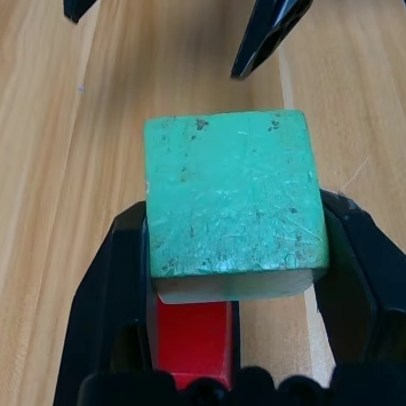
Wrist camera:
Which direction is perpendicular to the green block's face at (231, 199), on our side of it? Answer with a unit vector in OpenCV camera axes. (0.00, -0.37, -0.93)
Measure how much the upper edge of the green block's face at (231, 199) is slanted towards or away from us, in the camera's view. 22° away
